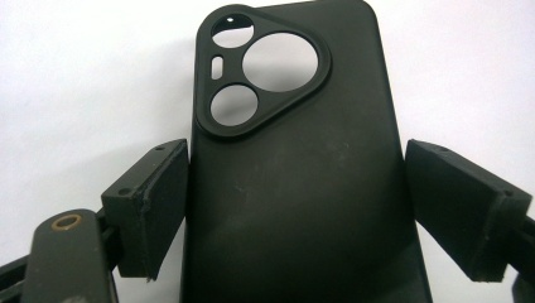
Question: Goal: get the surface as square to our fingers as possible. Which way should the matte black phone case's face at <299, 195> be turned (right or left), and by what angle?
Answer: Turn it right by 5 degrees.

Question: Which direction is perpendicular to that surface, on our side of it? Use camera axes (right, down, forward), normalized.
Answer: [-0.07, -0.28, -0.96]

